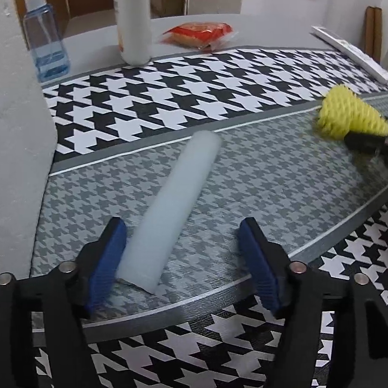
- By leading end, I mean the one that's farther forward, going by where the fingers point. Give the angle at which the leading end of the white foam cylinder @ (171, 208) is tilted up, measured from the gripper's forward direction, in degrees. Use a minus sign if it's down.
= 38
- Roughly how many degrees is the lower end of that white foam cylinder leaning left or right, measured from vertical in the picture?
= Left by 27°
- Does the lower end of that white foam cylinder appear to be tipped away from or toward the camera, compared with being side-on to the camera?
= Toward
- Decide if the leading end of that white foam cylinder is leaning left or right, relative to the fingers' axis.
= Right
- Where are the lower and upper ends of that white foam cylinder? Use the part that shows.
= (132, 285) and (210, 130)
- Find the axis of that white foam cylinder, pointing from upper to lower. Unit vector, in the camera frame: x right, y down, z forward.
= x=-0.37, y=0.81, z=-0.47
